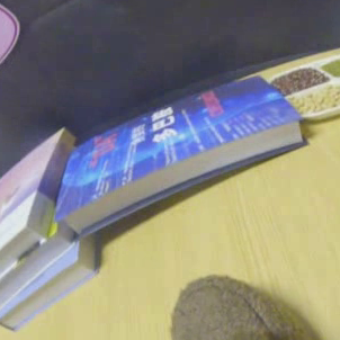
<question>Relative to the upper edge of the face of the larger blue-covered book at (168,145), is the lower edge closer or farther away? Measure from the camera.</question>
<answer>Closer.</answer>
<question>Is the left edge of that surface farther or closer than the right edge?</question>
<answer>Farther.</answer>
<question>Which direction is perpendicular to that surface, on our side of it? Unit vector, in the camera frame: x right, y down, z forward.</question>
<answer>x=-0.39, y=-0.74, z=-0.54</answer>
